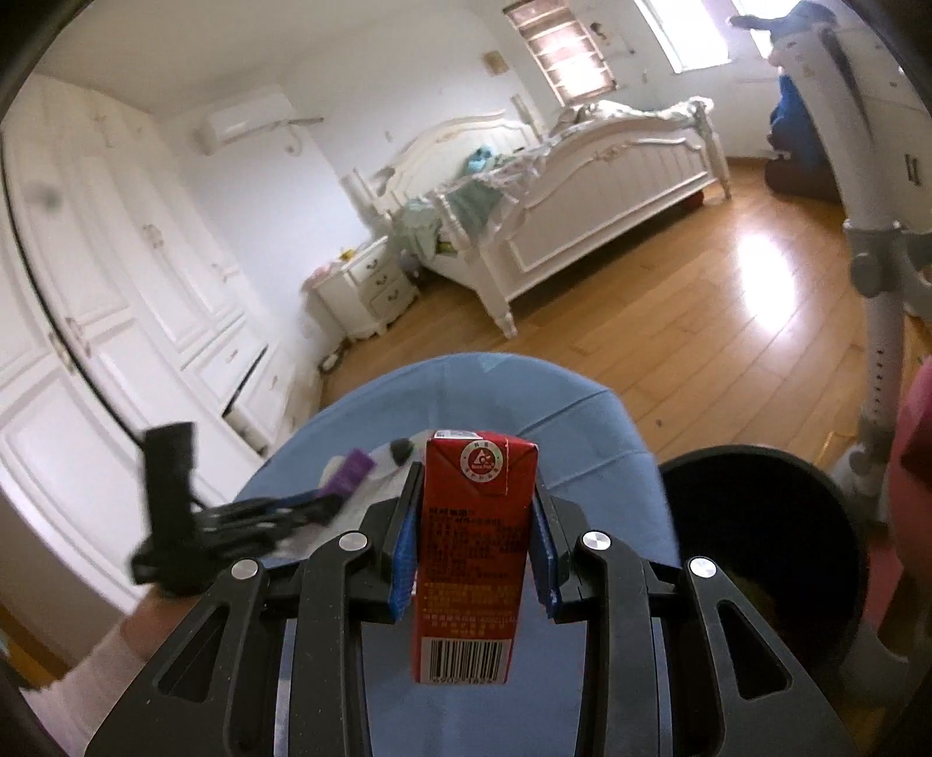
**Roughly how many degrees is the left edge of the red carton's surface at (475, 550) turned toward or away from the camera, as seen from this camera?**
Toward by 3 degrees.

